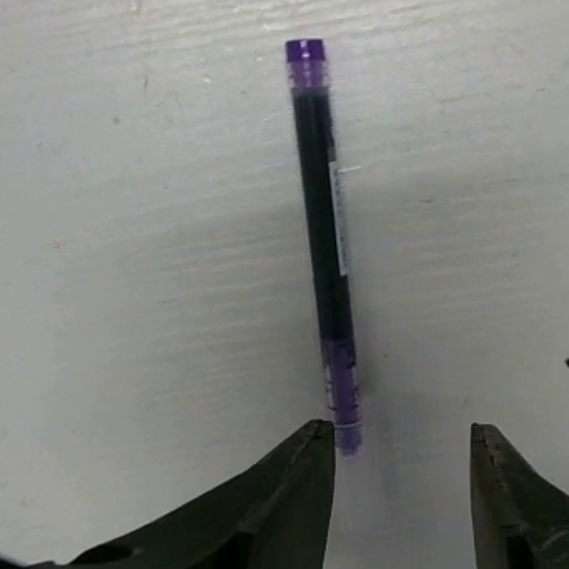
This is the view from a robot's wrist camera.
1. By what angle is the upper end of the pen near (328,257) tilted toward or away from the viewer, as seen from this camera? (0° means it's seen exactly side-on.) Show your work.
Ends: upper (305,40); lower (349,455)
Axis, lower to upper (right, down, forward): [-0.12, -0.96, -0.25]
Result: 14° toward the viewer.
